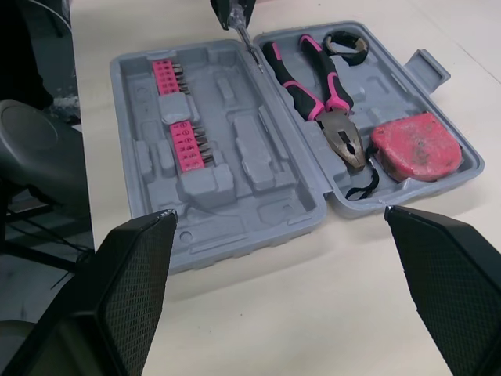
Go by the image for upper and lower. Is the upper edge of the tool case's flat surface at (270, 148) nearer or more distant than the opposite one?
more distant

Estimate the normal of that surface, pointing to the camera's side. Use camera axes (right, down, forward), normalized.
[0.02, -0.57, -0.82]

